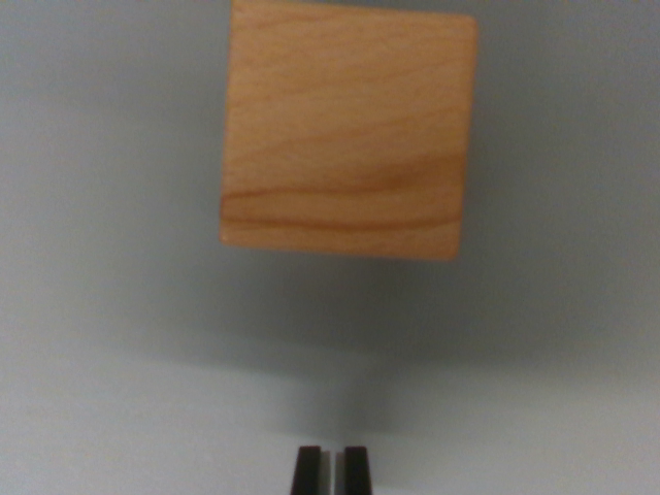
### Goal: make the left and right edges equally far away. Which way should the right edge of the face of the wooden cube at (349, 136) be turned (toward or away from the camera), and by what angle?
Turn it toward the camera by 2°.

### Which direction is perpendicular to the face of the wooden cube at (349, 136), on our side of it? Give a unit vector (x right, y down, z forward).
x=0.01, y=0.06, z=-1.00

